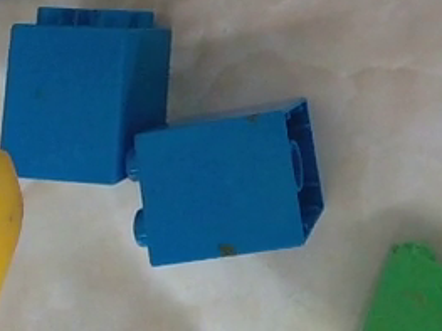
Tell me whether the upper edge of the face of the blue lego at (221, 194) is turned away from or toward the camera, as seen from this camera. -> toward
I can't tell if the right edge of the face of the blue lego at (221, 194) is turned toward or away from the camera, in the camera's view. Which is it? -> toward
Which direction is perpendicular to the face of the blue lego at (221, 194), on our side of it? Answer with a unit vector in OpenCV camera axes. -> (-0.29, 0.19, -0.94)
